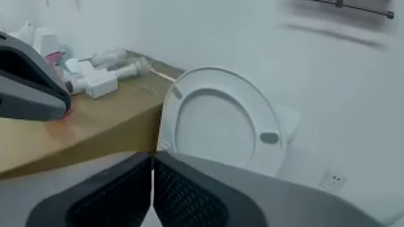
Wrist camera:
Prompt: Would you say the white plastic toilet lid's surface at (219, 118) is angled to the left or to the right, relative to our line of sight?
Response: To the left.

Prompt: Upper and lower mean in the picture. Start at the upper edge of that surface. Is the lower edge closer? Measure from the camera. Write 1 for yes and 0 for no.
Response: 0

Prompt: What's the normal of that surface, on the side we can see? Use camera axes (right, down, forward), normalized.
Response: x=-0.56, y=0.41, z=-0.72

